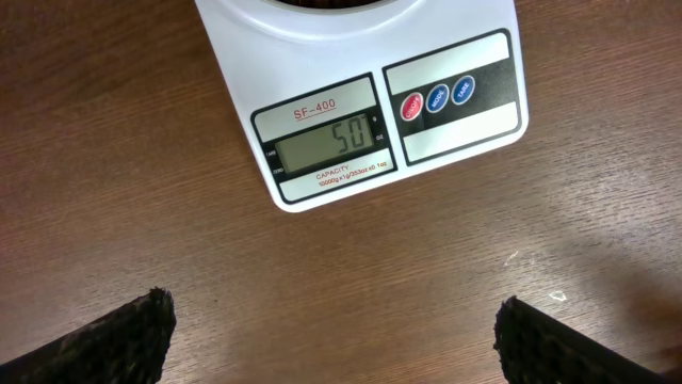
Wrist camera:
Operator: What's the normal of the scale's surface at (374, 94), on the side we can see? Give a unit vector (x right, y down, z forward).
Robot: x=0.06, y=0.31, z=-0.95
